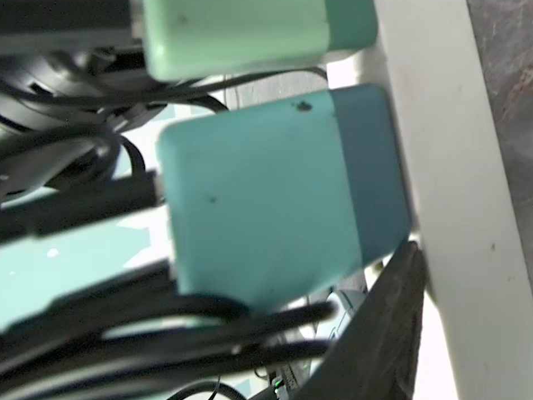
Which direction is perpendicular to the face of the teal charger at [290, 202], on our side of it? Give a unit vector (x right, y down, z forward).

[0.13, 0.07, -0.99]

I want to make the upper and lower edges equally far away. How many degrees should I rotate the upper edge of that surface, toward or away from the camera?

Turn it away from the camera by 5°.

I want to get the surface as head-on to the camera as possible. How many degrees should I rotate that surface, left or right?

Turn it left by 10°.

